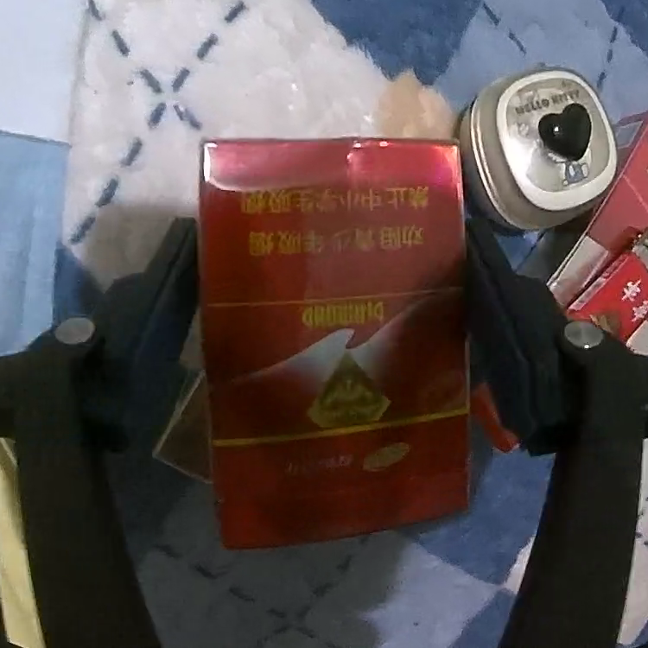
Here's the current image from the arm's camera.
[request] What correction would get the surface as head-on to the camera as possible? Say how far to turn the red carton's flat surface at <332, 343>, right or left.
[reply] Turn it left by 15 degrees.
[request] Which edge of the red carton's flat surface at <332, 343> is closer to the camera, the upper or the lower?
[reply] Upper.
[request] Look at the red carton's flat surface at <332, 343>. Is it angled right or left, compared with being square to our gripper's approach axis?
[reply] Right.
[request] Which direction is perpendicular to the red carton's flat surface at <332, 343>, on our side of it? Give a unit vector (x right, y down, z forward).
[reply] x=0.23, y=0.15, z=-0.96
